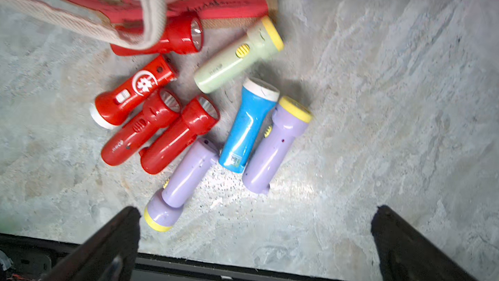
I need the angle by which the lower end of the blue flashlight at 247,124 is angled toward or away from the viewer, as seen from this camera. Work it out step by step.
Ends: lower 230,170; upper 264,81
Axis, upper to lower (right, down, forward): x=-0.36, y=0.84, z=0.41
Result: Away by 22 deg
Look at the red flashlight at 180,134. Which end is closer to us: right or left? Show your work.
Ends: right 212,103; left 144,170
Axis, left to right (right, down, forward): x=0.73, y=-0.62, z=-0.27
Result: Right
